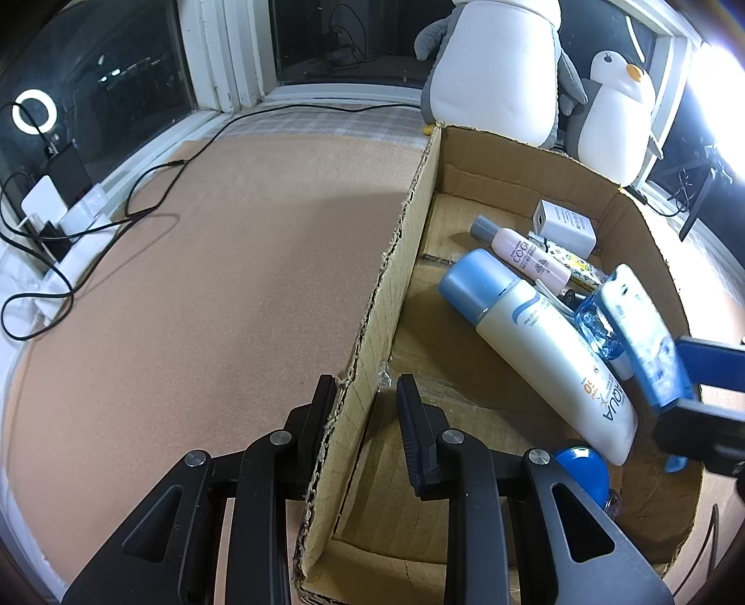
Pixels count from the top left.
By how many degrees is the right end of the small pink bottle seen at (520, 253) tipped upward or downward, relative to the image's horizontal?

Downward by 32 deg

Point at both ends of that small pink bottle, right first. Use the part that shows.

(566, 284) and (472, 224)

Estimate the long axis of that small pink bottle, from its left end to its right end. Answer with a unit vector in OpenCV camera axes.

x=0.70, y=0.55, z=-0.45

